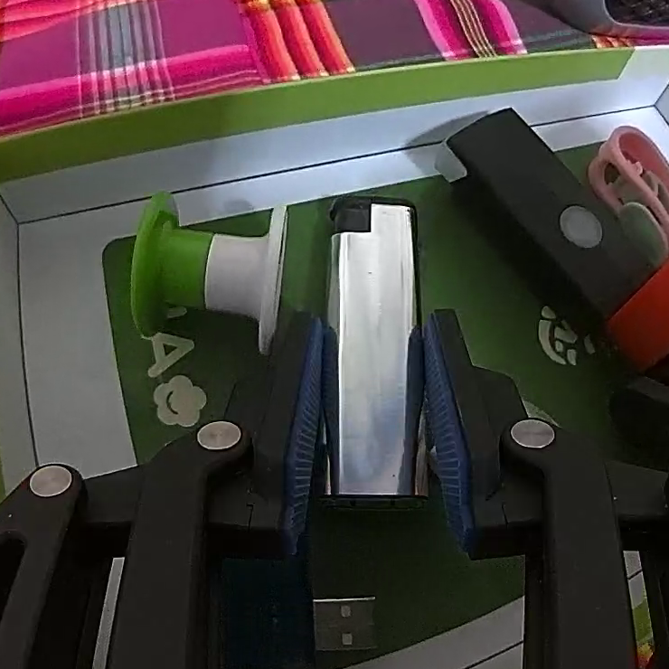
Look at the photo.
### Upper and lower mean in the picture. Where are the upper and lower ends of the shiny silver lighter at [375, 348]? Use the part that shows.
[378, 196] and [371, 500]

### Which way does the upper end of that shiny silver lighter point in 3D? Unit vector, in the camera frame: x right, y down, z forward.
[0.05, -0.94, 0.34]

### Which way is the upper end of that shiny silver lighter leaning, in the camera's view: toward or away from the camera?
Away.

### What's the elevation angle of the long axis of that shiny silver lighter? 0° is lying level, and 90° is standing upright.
2 deg.

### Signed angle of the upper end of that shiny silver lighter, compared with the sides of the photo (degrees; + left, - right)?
-1

